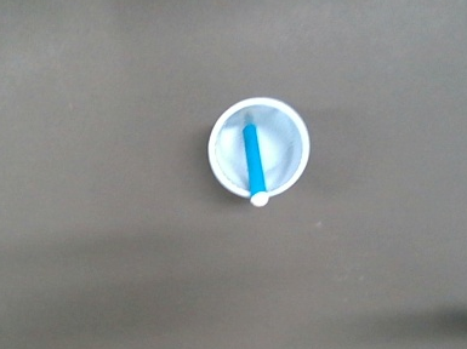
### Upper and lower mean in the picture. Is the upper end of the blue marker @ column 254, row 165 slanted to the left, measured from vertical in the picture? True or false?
true

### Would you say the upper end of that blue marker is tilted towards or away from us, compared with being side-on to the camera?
away

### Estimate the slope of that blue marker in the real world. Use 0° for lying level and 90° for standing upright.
54 deg

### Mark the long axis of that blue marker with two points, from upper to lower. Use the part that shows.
column 248, row 124 and column 261, row 206

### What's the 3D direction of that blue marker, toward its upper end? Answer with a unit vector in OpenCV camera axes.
[-0.09, -0.72, 0.69]

